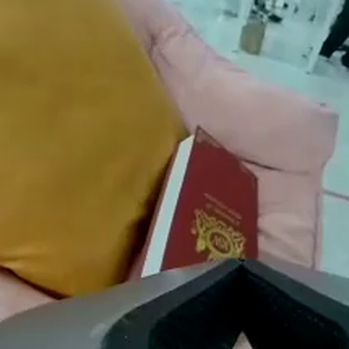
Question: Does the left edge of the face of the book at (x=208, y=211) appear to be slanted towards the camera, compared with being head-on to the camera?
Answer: yes

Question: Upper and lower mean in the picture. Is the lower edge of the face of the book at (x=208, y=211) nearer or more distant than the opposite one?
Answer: nearer

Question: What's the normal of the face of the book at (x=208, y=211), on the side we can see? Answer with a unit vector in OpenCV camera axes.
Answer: (0.61, -0.38, -0.69)

